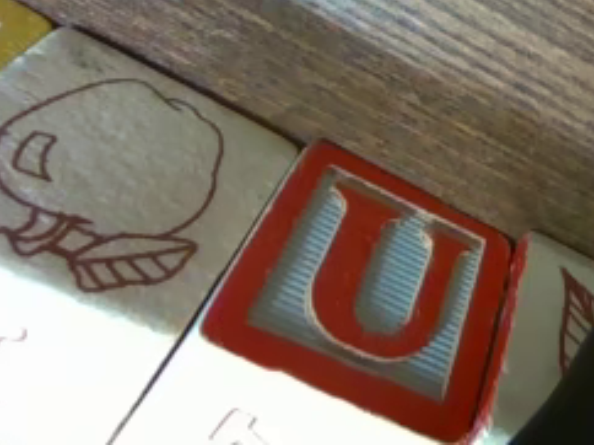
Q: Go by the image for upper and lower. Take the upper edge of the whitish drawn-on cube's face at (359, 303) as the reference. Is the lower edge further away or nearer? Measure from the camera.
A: nearer
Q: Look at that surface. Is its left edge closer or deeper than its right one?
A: closer
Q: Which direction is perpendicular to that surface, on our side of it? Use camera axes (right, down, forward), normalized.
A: x=0.26, y=-0.60, z=-0.76
